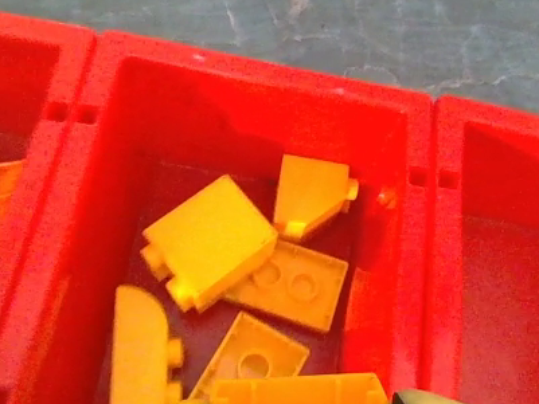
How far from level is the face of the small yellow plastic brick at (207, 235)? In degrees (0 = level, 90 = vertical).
2 deg.
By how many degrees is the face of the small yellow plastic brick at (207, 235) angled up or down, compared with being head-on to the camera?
18 deg up.
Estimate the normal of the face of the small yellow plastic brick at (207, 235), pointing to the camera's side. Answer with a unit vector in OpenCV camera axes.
x=0.06, y=-0.36, z=-0.93
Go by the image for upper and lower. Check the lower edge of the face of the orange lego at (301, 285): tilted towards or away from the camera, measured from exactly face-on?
Towards the camera.
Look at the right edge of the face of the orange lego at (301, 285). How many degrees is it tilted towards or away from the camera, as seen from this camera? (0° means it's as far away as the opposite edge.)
9 deg away from the camera.
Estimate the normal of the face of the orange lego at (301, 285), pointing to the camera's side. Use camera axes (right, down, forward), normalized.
x=0.10, y=-0.38, z=-0.92
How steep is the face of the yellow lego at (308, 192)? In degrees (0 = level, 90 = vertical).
5 deg.
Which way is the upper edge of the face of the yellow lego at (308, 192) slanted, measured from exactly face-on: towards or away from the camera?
Away from the camera.
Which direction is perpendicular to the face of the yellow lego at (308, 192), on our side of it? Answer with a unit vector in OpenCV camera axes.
x=0.02, y=-0.33, z=-0.94
